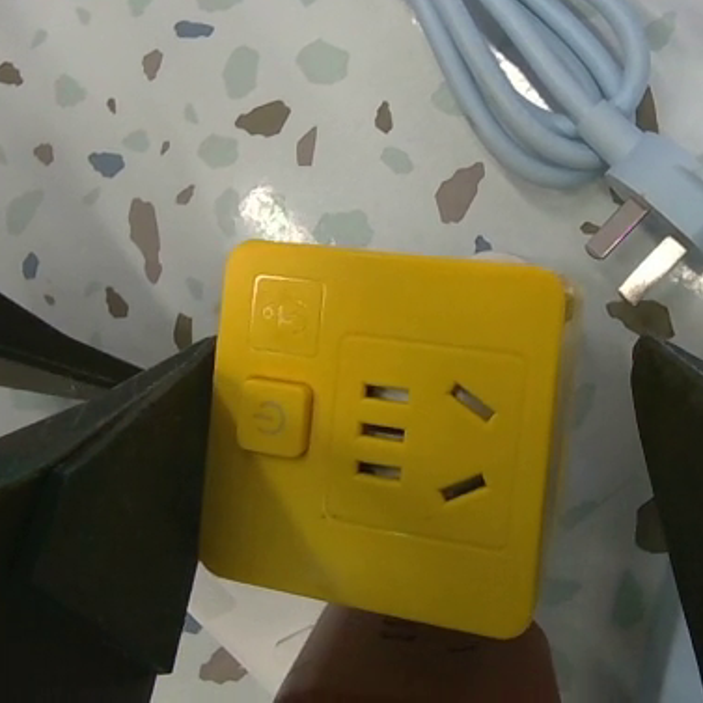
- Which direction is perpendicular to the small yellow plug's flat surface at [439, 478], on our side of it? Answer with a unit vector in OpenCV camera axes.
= (-0.35, 0.07, -0.93)
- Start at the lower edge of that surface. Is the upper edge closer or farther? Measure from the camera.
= closer
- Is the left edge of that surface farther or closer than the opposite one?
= farther
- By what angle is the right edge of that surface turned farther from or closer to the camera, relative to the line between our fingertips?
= 14° closer to the camera
